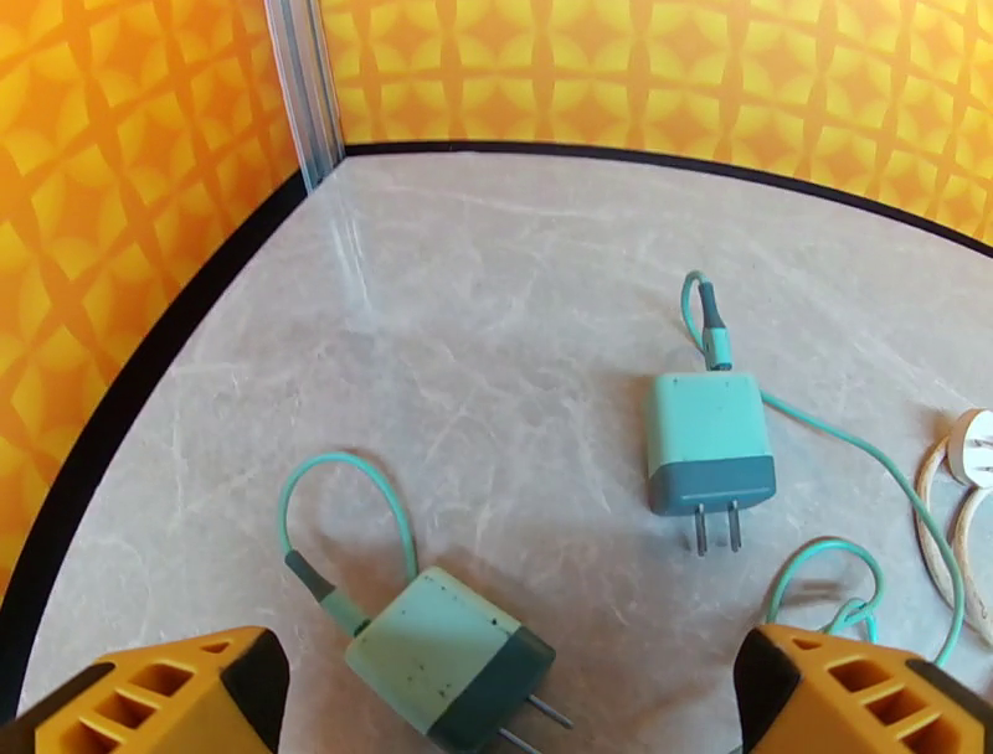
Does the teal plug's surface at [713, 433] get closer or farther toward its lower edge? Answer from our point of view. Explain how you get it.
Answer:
Normal (right, down, forward): x=-0.10, y=-0.46, z=-0.88
Result: closer
